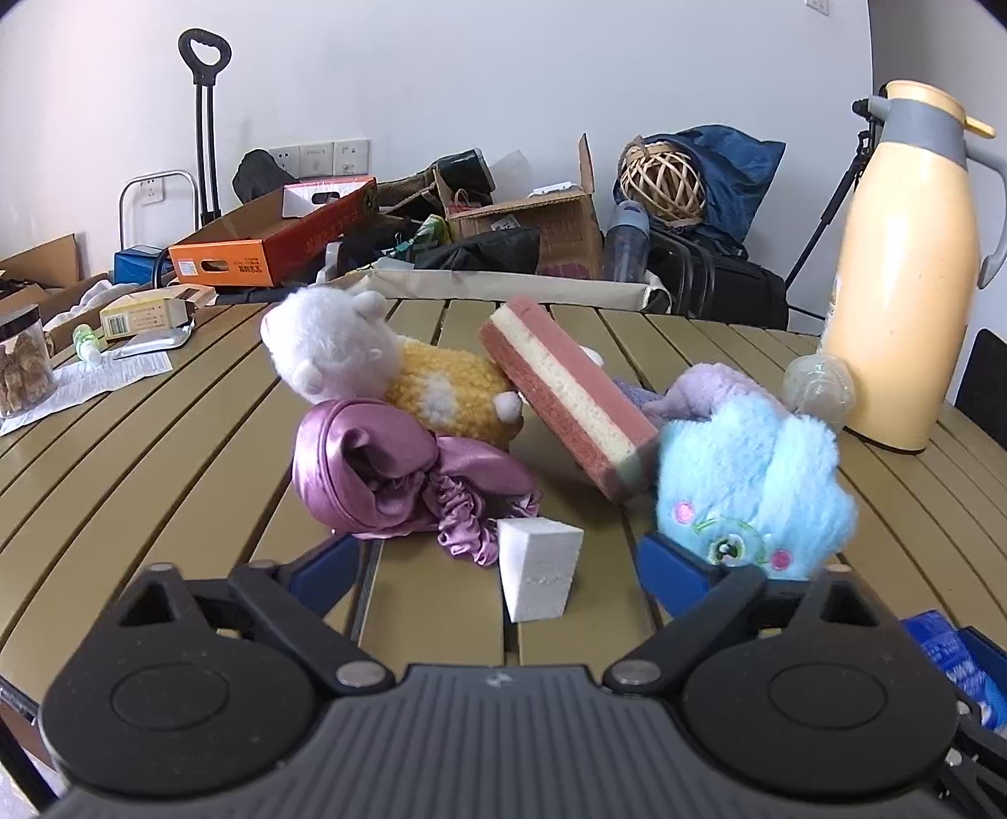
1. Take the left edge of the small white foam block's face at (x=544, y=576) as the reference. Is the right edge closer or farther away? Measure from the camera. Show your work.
Normal (right, down, forward): x=0.20, y=0.37, z=-0.91
Result: farther away
